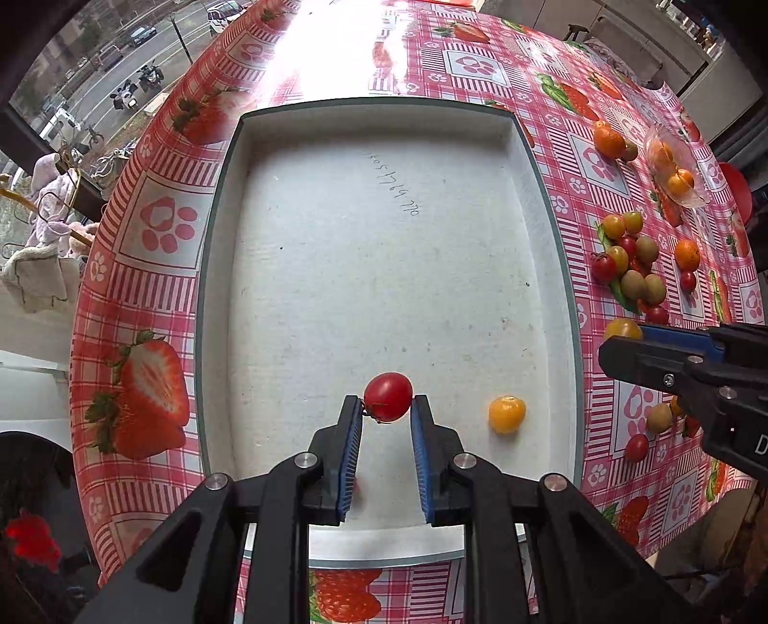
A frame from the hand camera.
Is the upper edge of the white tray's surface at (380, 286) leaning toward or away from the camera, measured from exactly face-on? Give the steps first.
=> Normal (right, down, forward): x=0.04, y=-0.21, z=-0.98
Result: away
